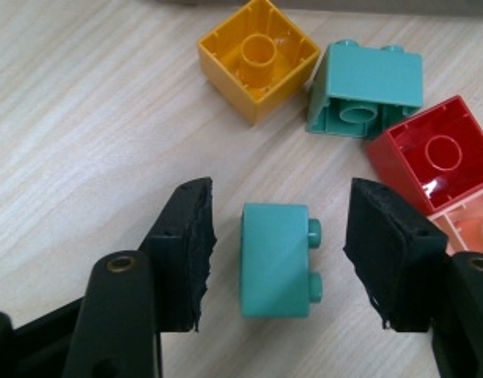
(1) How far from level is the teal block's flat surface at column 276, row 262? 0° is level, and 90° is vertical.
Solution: 1 deg
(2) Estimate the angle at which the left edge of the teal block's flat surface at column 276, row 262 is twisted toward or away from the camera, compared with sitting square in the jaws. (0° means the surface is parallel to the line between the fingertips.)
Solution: toward by 2 deg
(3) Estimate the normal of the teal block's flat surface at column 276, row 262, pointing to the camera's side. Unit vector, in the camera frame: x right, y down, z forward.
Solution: (0.01, -0.18, -0.98)
